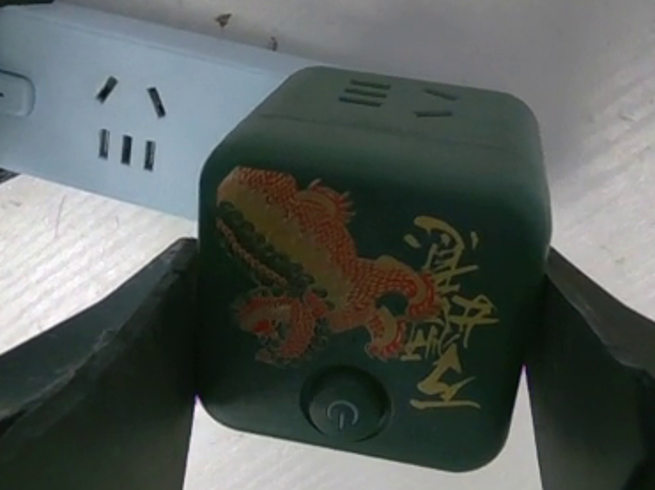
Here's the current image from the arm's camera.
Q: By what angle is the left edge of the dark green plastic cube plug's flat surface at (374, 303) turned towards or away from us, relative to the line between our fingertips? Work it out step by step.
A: Normal (right, down, forward): (-0.19, 0.42, -0.89)
Line between the fingertips: (1.00, 0.00, -0.06)
Result: 8° away from us
